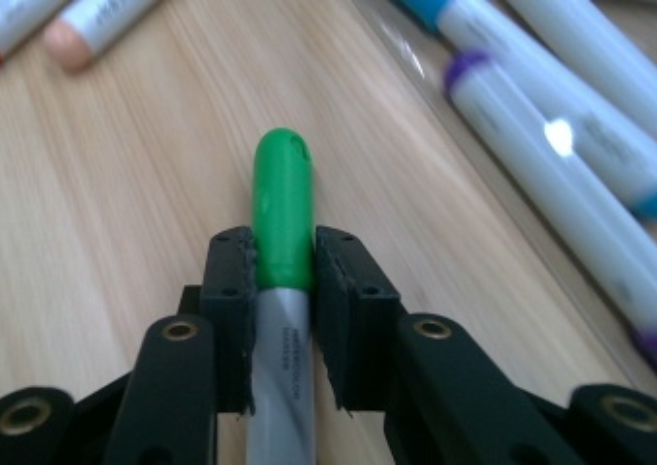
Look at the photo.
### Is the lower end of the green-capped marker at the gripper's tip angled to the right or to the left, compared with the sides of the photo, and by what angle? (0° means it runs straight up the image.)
0°.

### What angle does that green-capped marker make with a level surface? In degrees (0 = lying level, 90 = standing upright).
0°.

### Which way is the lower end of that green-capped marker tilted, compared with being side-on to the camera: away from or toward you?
Toward me.

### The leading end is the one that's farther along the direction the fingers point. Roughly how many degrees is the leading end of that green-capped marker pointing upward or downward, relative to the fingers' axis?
49° upward.

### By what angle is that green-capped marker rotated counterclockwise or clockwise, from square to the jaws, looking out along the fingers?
3° clockwise.

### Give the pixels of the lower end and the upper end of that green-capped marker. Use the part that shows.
(282,289) and (284,128)

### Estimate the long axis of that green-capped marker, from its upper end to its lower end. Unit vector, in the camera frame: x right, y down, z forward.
x=0.03, y=0.92, z=-0.39

